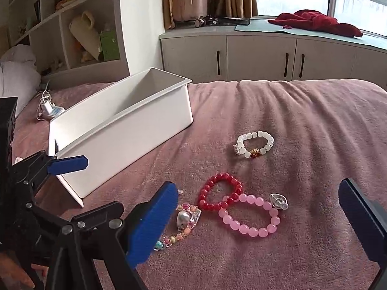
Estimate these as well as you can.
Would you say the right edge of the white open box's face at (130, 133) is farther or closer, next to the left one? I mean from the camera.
farther
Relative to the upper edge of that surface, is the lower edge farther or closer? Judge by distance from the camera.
farther
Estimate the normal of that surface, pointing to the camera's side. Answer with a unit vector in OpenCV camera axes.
[0.63, 0.46, -0.63]
